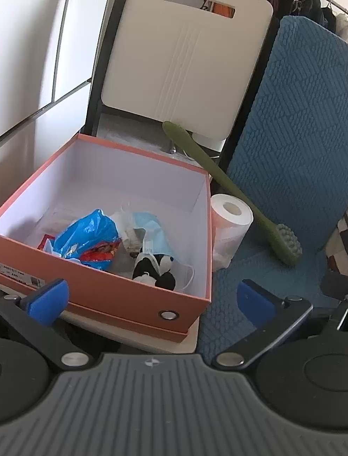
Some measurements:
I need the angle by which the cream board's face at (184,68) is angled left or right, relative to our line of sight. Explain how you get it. Normal (right, down, forward): x=-0.14, y=0.56, z=-0.82
Result: Left by 6 degrees.
